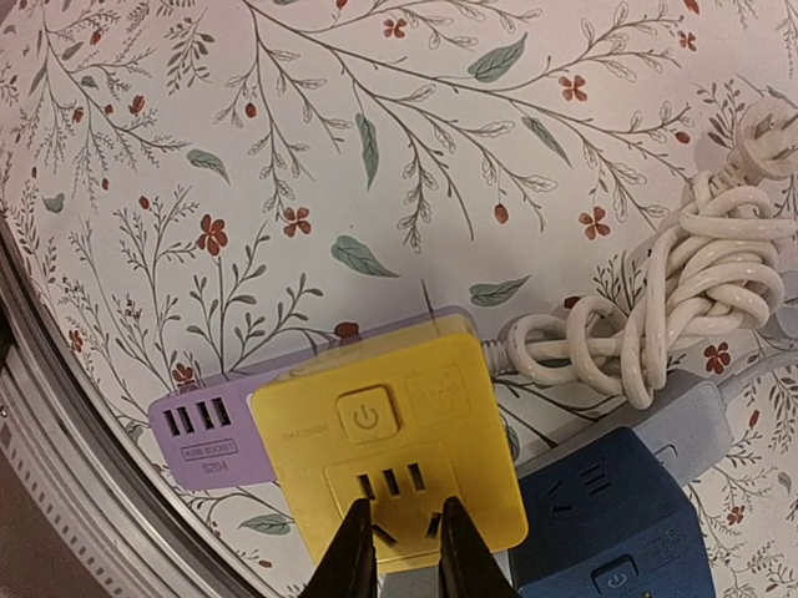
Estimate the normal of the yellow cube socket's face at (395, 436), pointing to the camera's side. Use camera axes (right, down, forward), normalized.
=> x=-0.07, y=0.03, z=-1.00
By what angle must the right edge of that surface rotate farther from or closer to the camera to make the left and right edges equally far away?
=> turn it farther from the camera by 5°
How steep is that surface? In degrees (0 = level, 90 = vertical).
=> 5°
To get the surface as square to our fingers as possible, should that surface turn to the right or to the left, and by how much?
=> turn it to the right by 4°
